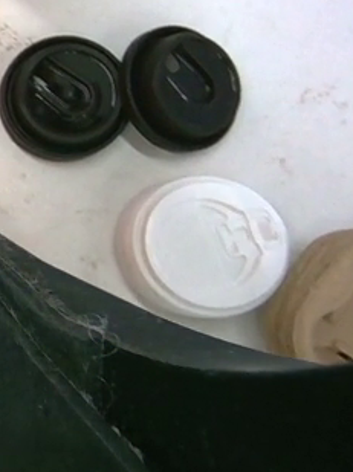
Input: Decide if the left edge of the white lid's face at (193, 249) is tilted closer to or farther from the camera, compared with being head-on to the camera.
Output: Closer.
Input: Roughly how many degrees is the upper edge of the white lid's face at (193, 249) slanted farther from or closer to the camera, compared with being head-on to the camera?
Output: Farther by 2°.
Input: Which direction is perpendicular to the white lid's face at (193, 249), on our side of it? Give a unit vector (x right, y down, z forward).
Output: x=0.19, y=-0.04, z=-0.98
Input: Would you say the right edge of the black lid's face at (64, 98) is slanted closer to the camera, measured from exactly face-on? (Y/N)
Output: N
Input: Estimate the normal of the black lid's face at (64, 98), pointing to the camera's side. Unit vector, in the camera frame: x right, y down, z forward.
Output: x=0.32, y=-0.04, z=-0.95
